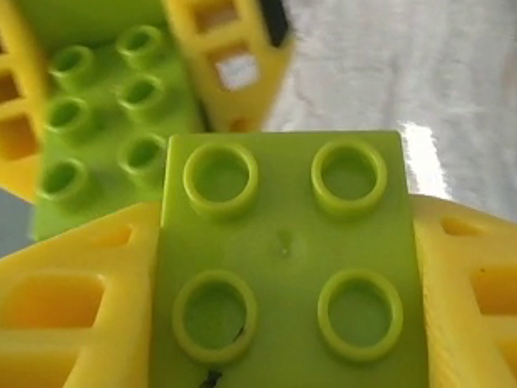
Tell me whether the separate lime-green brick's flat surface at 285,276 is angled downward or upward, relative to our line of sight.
Up

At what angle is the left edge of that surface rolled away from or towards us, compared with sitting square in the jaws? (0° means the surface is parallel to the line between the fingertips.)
2° away

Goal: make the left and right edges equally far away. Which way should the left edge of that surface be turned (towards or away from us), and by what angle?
Turn it 2° towards us

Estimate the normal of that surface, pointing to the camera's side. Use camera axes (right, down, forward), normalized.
x=-0.08, y=-0.34, z=-0.94

